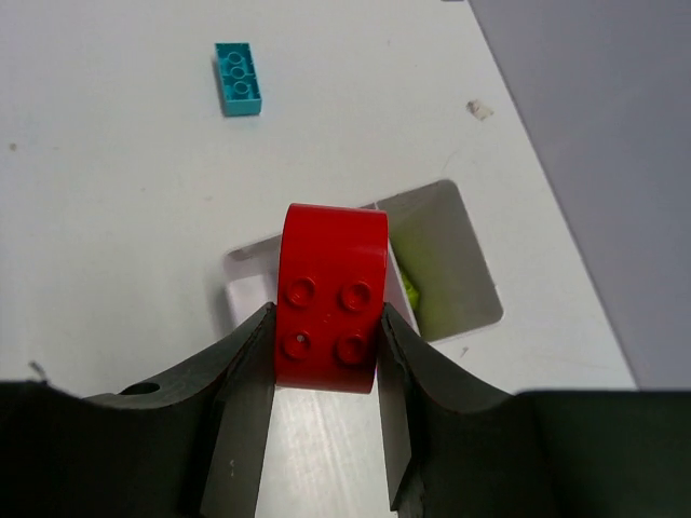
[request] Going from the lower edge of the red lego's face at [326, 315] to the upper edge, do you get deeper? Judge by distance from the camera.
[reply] no
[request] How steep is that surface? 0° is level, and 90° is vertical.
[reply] 28°
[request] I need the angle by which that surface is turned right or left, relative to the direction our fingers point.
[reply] 1° right
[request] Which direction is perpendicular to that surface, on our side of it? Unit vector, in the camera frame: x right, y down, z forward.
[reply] (0.01, 0.12, -0.99)
